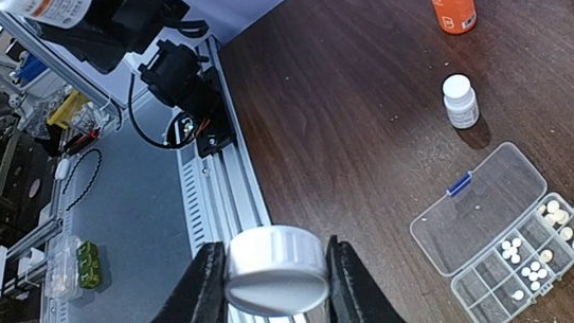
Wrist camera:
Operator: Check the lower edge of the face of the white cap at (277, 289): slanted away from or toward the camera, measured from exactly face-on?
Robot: away
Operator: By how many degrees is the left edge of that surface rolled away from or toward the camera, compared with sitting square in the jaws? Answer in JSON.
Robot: {"direction": "toward", "degrees": 2}
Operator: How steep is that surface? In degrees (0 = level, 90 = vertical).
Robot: 71°
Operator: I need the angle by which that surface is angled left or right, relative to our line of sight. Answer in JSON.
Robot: {"direction": "right", "degrees": 4}
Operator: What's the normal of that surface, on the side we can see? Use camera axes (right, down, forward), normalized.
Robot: x=0.07, y=0.60, z=-0.80
